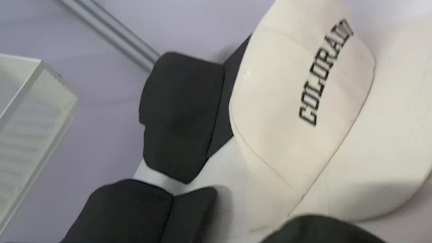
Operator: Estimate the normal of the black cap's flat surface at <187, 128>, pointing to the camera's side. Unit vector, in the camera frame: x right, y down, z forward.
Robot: [-0.05, -0.29, -0.96]
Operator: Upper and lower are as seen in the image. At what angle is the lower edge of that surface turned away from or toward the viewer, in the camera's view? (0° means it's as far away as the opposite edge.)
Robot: toward the viewer by 16 degrees
